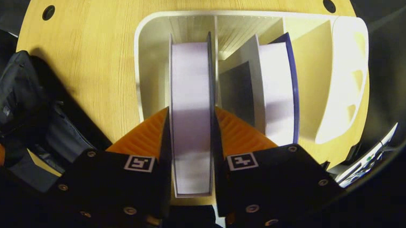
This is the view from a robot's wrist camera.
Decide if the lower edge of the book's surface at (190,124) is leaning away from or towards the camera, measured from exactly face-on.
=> Away from the camera
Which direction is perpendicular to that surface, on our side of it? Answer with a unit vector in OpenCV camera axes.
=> (0.04, 0.11, -0.99)
